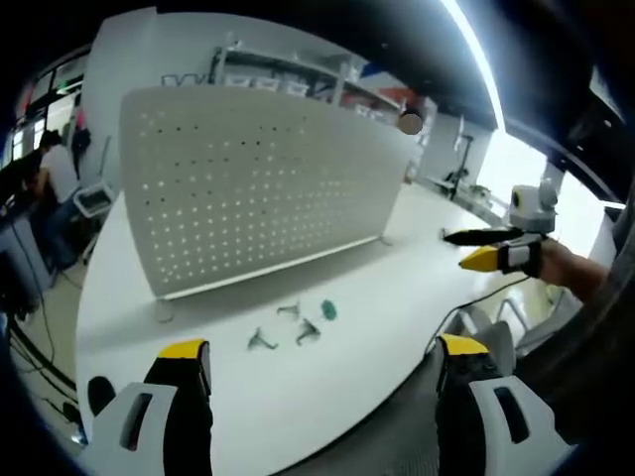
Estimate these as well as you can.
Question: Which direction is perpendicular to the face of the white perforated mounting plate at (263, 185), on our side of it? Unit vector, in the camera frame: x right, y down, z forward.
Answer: x=0.60, y=0.51, z=-0.61

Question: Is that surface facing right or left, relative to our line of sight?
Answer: right

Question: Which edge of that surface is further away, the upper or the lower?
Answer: lower

